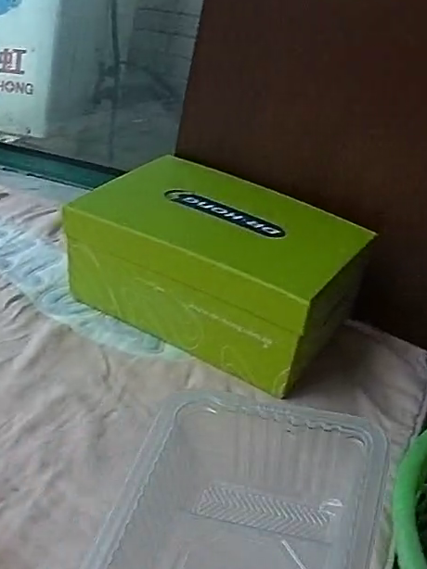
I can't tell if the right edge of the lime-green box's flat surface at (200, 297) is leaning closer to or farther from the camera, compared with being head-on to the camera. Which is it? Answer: closer
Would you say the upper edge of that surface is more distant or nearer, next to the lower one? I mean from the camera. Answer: nearer
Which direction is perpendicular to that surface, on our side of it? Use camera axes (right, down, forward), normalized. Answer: x=-0.53, y=0.43, z=-0.73
